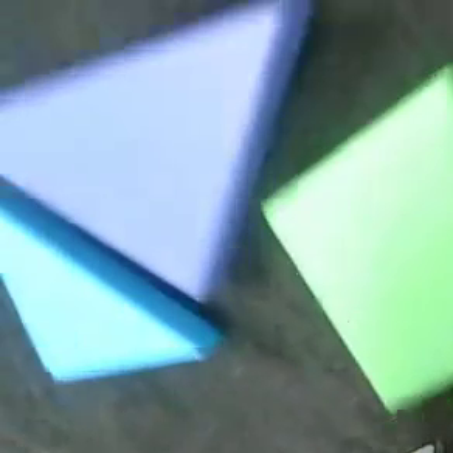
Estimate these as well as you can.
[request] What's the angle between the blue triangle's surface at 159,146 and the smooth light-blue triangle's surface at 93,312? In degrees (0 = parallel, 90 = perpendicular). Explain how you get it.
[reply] Normal (right, down, forward): [-0.59, 0.22, -0.78]
Other normal: [-0.59, 0.23, -0.77]
Result: 1 deg
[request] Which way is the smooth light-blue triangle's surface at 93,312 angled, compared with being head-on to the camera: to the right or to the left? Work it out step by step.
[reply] Normal (right, down, forward): [-0.59, 0.23, -0.77]
Result: left
